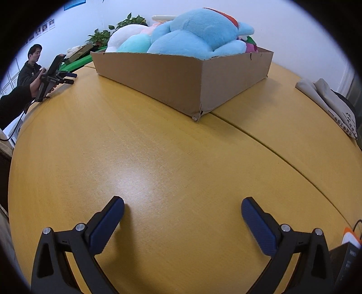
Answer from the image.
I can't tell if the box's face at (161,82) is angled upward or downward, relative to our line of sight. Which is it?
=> Downward
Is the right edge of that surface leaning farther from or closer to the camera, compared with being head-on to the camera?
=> Closer to the camera
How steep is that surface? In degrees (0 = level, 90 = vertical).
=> 88 degrees
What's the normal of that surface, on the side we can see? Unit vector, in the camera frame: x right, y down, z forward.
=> [-0.68, 0.59, -0.43]
